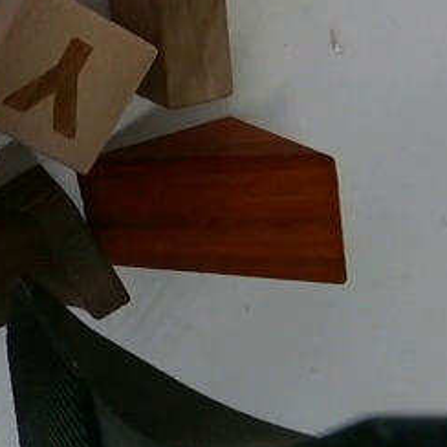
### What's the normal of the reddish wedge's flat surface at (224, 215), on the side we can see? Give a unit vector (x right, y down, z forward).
[-0.31, 0.43, -0.85]

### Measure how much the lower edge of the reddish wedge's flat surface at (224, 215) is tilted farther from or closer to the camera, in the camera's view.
farther by 26 deg

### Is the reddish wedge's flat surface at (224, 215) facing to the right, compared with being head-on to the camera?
no

